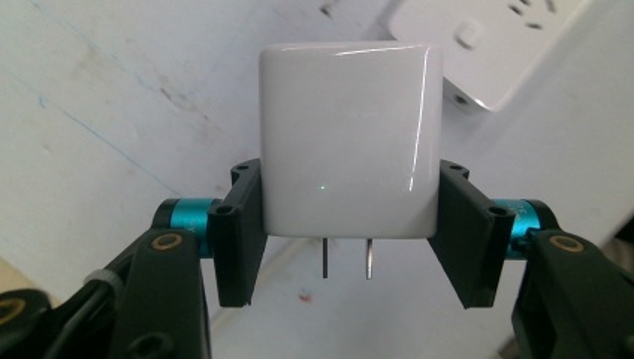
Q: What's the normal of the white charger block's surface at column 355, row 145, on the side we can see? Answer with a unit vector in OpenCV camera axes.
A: (-0.05, 0.14, -0.99)
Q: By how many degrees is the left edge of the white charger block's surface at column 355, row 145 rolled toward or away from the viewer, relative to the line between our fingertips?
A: Away by 3 degrees.
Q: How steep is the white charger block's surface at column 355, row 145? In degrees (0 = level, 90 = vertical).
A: 1 degree.
